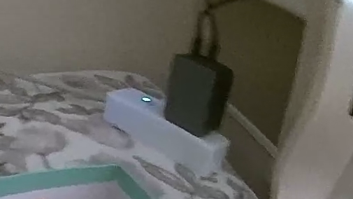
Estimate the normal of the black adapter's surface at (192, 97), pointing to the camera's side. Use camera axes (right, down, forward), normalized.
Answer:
(-0.47, 0.20, -0.86)
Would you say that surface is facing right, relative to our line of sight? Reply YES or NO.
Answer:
NO
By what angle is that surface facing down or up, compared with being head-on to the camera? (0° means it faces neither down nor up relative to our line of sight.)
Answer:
12° down
